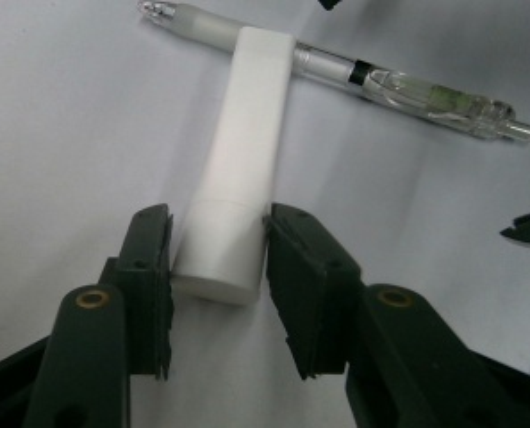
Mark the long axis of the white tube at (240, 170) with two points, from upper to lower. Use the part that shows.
(270, 30) and (212, 298)

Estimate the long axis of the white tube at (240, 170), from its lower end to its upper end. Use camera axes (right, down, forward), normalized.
(0.15, -0.89, 0.43)

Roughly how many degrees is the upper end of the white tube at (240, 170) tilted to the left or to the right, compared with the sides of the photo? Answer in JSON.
{"direction": "right", "degrees": 12}

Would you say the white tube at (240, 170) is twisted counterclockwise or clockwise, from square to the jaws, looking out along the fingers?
CW

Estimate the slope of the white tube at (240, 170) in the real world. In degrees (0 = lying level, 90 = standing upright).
2°

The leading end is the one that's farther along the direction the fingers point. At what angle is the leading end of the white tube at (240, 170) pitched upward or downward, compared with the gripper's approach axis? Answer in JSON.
{"direction": "up", "degrees": 48}

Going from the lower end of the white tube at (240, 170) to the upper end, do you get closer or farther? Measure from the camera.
Farther

